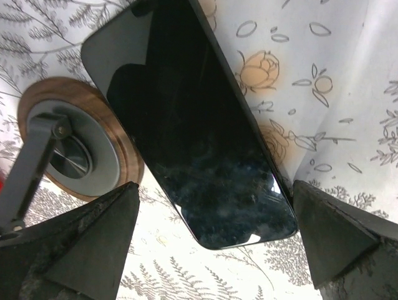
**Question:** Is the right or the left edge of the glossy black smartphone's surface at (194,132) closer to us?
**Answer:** right

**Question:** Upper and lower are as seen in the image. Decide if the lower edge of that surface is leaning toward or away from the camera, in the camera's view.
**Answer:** away

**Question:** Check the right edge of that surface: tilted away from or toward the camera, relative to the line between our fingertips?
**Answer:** toward

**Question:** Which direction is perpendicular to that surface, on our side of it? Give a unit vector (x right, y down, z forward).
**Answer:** (-0.33, 0.47, -0.82)

